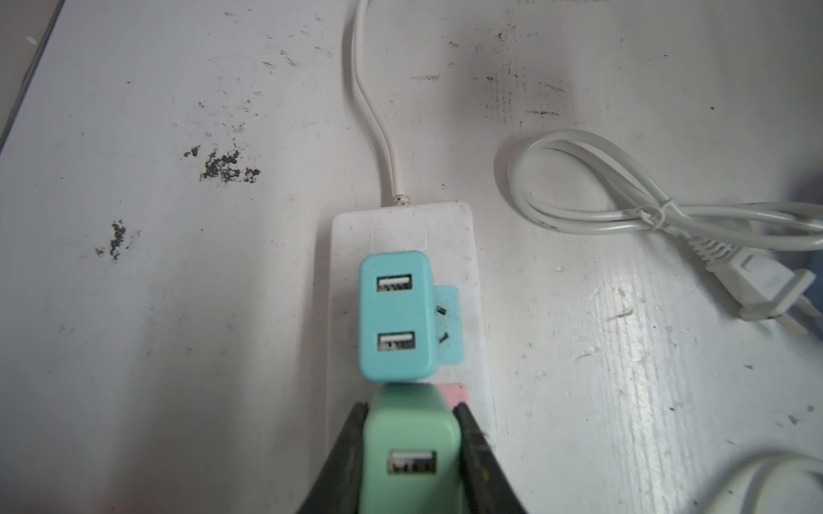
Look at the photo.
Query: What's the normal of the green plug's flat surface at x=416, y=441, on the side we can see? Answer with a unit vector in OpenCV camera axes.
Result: x=0.03, y=-0.12, z=-0.99
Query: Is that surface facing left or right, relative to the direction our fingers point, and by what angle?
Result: 1 degree right.
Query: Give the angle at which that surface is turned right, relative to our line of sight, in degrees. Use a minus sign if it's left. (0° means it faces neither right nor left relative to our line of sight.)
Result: 2
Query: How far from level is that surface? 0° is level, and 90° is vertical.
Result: 11 degrees.
